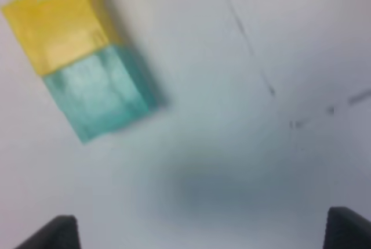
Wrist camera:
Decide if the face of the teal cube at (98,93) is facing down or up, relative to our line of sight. down
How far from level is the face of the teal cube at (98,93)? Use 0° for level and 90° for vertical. 4°
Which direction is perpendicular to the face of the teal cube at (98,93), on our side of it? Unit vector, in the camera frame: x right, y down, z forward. x=0.04, y=0.23, z=-0.97
